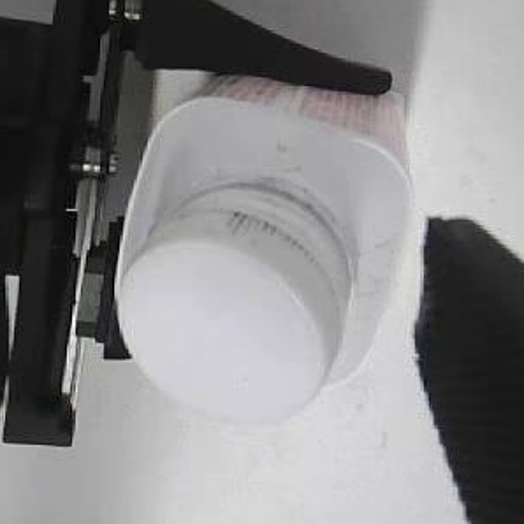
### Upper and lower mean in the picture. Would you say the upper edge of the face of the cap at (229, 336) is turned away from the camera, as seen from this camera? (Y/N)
N

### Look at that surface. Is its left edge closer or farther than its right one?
Farther

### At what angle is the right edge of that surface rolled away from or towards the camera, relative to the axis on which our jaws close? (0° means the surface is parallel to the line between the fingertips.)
Towards the camera by 16°

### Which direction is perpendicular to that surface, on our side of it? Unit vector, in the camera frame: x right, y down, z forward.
x=-0.22, y=0.45, z=-0.86

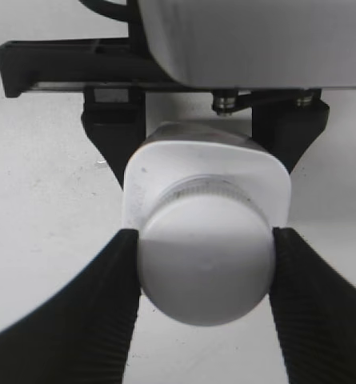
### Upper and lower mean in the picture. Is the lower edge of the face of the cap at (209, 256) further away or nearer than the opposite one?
Further away

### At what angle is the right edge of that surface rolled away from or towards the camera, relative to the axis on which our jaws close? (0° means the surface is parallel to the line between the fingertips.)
Towards the camera by 1°

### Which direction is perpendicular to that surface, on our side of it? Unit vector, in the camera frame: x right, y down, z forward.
x=-0.07, y=0.21, z=-0.97

